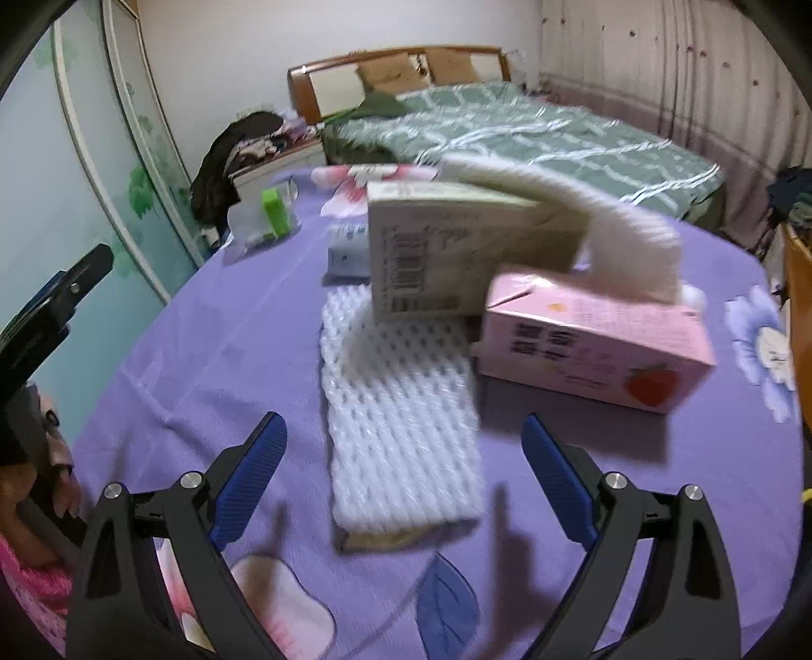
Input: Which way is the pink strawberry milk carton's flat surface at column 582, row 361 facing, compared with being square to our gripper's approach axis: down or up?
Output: Down
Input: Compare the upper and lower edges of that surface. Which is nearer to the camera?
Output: Upper
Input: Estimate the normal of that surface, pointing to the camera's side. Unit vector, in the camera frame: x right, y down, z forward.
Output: [-0.37, 0.67, -0.64]
